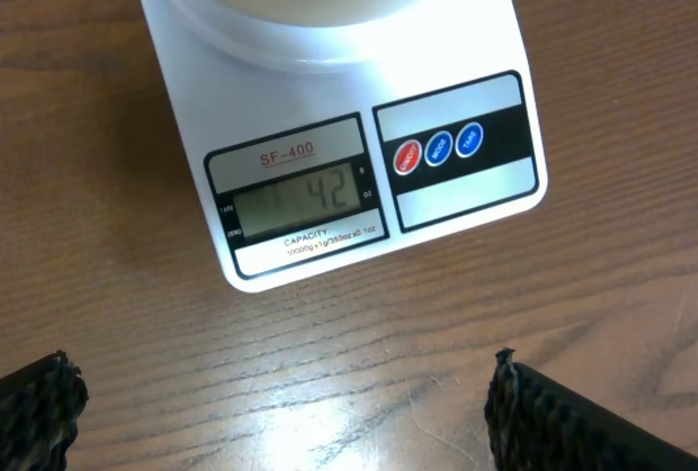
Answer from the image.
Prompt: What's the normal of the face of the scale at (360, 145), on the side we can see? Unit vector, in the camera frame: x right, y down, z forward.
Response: [0.26, 0.11, -0.96]

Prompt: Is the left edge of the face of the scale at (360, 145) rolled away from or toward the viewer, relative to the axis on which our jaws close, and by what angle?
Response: Toward by 7 deg

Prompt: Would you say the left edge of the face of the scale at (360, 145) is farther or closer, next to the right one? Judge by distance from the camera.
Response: Closer

